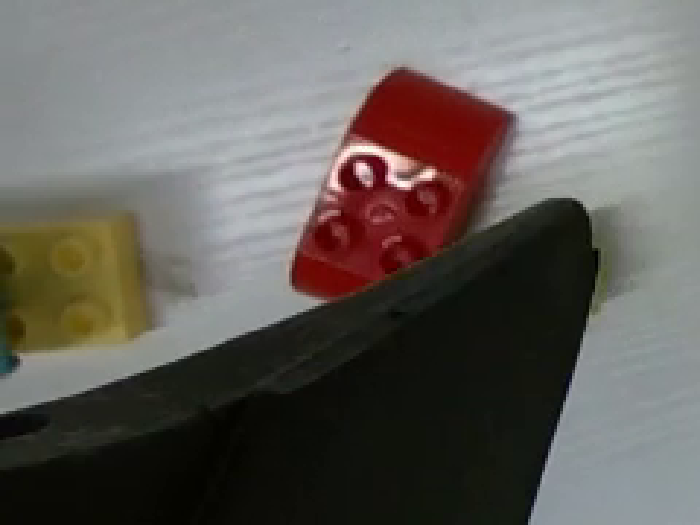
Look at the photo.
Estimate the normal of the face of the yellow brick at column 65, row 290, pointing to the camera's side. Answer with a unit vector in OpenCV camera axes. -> (-0.17, 0.17, -0.97)
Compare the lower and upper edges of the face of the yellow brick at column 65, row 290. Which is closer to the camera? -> Upper
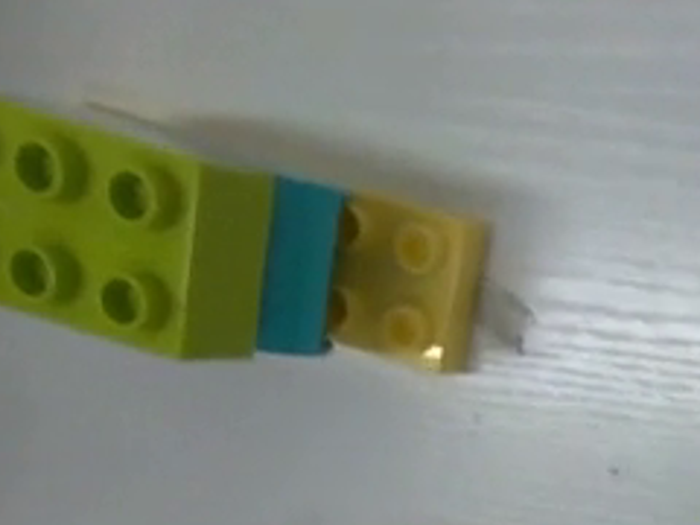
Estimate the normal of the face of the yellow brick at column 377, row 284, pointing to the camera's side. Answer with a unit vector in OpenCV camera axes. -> (-0.33, 0.00, -0.94)
